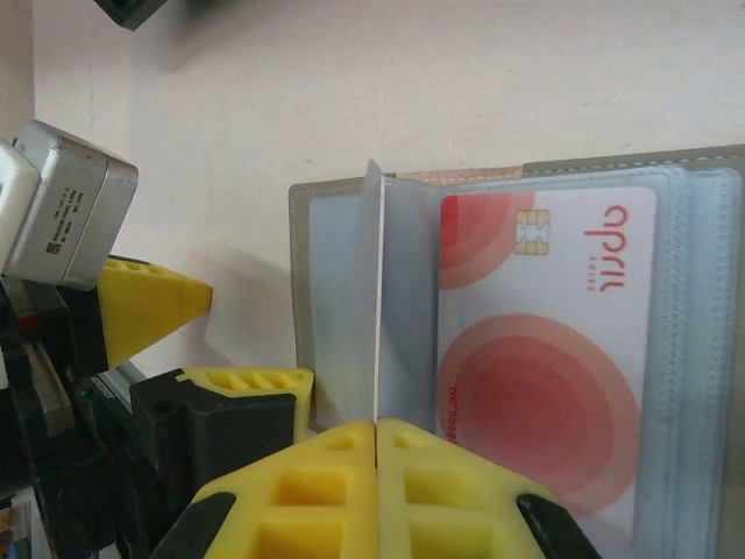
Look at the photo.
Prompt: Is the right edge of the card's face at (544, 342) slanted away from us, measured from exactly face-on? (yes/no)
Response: No.

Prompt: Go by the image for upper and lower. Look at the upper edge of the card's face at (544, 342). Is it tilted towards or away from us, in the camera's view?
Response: Towards.

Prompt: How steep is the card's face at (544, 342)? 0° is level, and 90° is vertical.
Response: 3 deg.

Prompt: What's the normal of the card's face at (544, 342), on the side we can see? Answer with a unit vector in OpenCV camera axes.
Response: x=-0.66, y=0.09, z=-0.75

